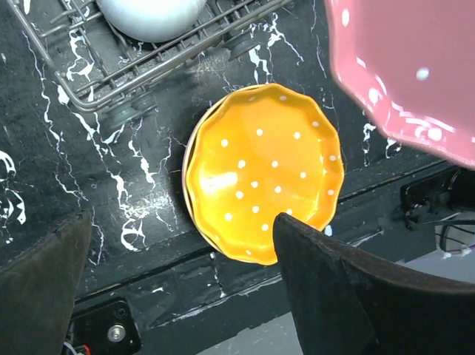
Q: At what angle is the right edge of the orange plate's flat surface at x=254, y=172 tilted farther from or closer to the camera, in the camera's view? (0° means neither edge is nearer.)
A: 31 degrees farther
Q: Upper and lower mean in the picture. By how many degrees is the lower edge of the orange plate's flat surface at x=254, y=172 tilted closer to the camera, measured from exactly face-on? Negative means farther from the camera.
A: -4
